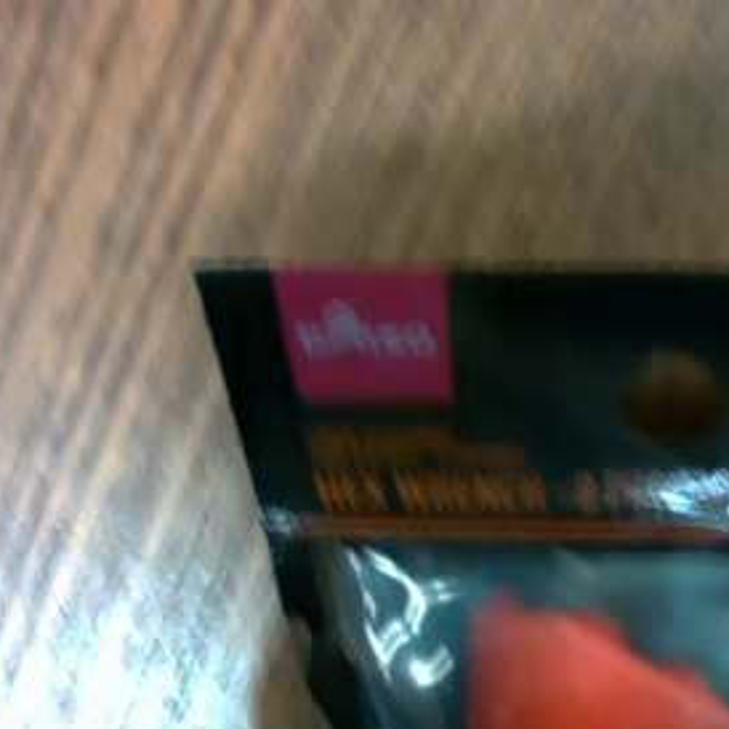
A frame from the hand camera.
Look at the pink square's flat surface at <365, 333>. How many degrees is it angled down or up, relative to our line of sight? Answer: 29° down.
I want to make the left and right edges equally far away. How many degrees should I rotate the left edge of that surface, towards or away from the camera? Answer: Turn it 7° towards the camera.
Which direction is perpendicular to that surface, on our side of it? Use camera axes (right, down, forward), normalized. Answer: (-0.11, 0.51, -0.85)
